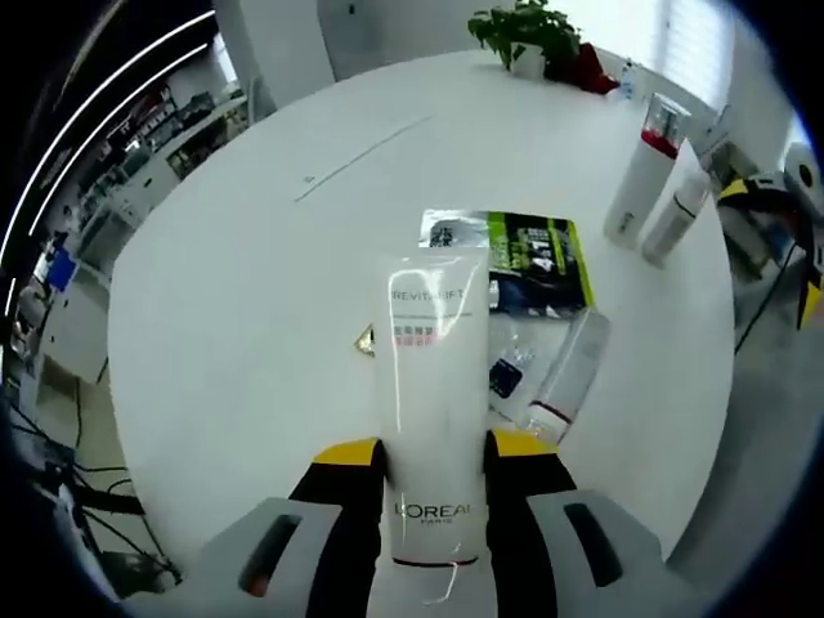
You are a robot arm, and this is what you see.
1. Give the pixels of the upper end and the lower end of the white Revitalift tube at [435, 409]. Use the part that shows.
[427, 249] and [440, 565]
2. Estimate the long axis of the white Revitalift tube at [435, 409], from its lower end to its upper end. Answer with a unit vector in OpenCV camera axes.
x=-0.04, y=-0.98, z=0.19
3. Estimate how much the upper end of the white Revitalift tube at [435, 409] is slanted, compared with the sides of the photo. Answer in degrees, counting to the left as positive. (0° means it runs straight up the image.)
2
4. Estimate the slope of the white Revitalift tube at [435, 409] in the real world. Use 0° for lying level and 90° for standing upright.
18 degrees.
